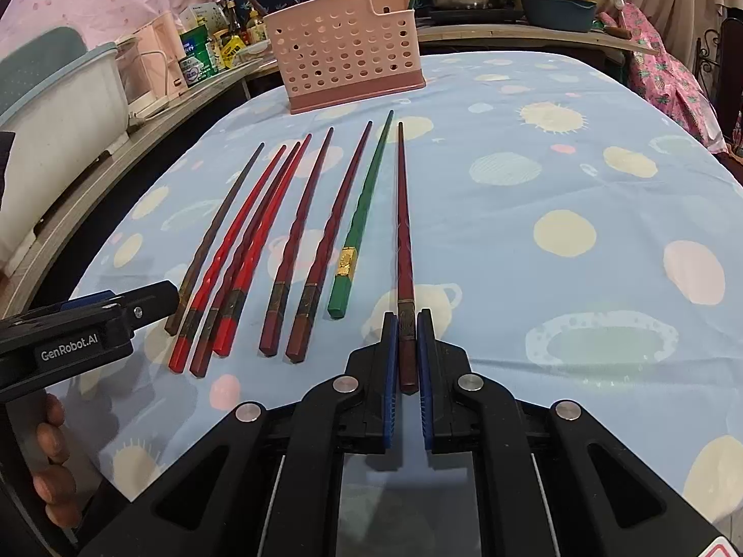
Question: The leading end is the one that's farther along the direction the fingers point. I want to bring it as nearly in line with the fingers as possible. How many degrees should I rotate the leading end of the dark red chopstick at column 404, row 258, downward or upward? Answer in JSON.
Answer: {"turn": "down", "degrees": 29}

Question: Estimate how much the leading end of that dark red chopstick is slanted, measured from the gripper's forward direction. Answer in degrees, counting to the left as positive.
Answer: 2

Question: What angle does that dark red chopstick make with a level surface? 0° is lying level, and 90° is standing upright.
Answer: 1°.

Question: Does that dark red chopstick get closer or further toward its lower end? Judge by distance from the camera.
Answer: Closer.

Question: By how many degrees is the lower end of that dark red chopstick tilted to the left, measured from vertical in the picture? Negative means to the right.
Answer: -2

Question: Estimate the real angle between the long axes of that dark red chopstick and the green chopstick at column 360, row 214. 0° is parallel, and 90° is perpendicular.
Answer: 5°.

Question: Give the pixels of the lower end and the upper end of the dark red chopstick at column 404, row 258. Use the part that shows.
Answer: column 409, row 394 and column 400, row 122

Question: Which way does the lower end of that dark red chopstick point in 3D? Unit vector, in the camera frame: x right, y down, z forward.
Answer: [-0.05, 0.76, -0.65]

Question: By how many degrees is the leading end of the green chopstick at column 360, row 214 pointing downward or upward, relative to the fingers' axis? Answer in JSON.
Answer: {"direction": "up", "degrees": 29}

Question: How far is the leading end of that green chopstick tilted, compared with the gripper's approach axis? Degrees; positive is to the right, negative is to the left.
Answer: 4

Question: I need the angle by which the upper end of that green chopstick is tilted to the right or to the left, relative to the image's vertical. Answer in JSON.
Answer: {"direction": "right", "degrees": 16}

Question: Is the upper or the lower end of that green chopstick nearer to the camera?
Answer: The lower end.

